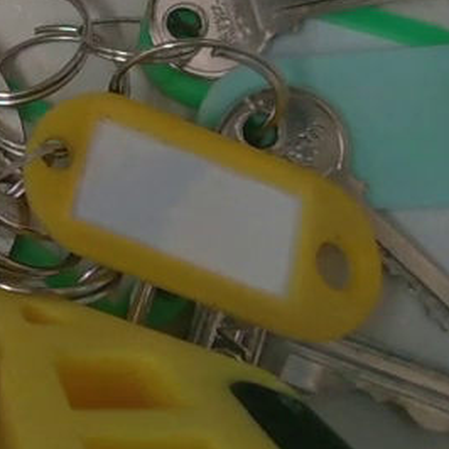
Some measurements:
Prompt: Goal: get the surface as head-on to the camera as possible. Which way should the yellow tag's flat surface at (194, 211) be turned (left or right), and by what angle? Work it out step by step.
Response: Normal (right, down, forward): x=0.29, y=-0.07, z=-0.95
Result: turn it 15 degrees left

